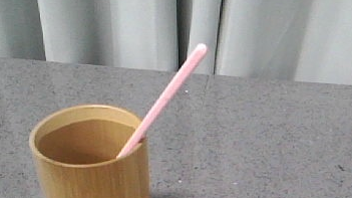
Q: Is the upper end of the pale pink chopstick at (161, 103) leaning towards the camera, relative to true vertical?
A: yes
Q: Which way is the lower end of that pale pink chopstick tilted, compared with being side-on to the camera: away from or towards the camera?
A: away from the camera
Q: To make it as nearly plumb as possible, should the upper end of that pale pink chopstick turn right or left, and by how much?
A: turn it 31° left
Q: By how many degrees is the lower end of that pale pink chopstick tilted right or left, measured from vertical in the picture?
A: 37° left
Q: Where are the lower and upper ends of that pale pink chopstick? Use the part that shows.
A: (119, 159) and (204, 45)
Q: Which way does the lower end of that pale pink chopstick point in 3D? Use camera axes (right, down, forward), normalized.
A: [-0.52, 0.67, 0.54]
